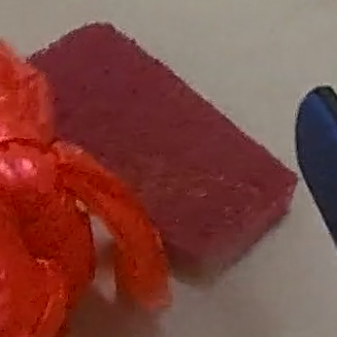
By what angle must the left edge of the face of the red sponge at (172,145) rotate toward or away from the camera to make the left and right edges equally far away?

Turn it 4° away from the camera.

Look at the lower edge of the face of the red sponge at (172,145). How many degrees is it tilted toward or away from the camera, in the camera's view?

33° toward.

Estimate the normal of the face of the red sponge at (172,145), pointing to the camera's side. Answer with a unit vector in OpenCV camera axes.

(0.06, -0.51, -0.86)

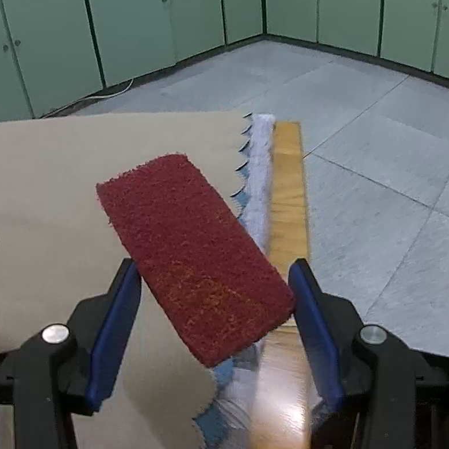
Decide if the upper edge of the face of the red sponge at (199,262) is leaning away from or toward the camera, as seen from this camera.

Away.

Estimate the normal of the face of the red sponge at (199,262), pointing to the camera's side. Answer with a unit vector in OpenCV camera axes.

(0.00, -0.53, -0.85)

